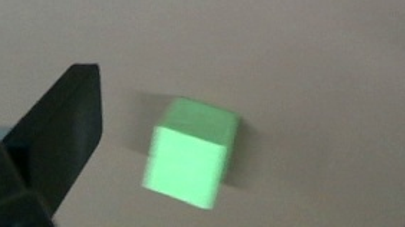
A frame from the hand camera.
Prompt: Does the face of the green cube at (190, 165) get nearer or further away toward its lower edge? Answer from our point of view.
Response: Further away.

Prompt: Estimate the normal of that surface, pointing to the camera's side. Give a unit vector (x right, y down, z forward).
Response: x=-0.24, y=0.44, z=-0.87

